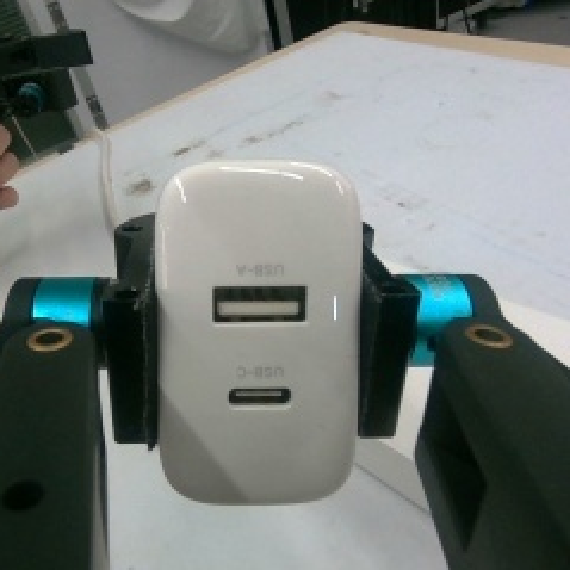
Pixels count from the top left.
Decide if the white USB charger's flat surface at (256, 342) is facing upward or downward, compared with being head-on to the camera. downward
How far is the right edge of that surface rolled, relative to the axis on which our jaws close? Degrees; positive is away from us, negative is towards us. -2
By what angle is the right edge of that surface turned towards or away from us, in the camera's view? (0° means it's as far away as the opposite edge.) 5° away from us
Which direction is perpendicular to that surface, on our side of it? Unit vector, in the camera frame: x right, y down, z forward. [0.14, 0.10, -0.99]
